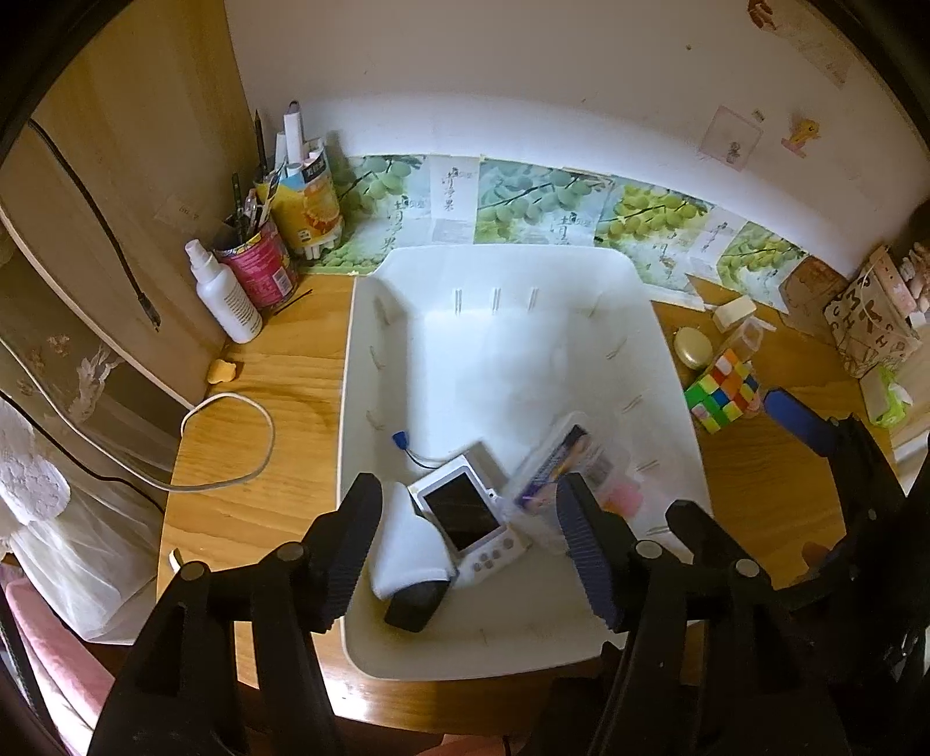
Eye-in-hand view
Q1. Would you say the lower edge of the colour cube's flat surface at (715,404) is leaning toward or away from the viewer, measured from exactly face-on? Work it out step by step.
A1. Normal (right, down, forward): (-0.79, 0.52, -0.32)
Result: Away.

